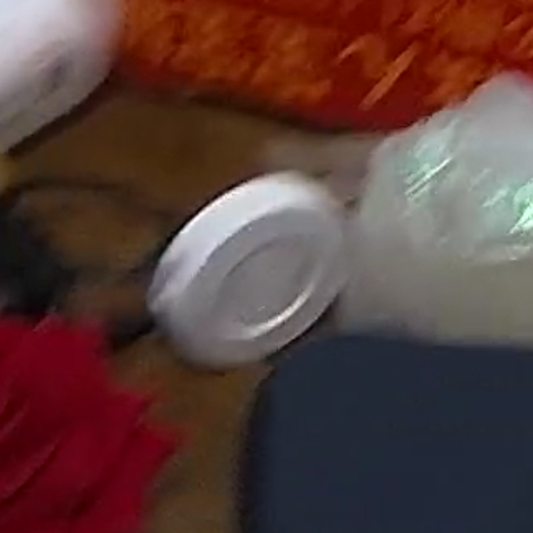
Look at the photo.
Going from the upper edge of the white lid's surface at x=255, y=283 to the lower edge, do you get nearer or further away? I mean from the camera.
further away
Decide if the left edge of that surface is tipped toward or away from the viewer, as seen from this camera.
toward
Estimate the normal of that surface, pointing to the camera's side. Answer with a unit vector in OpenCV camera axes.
(0.51, 0.59, -0.62)
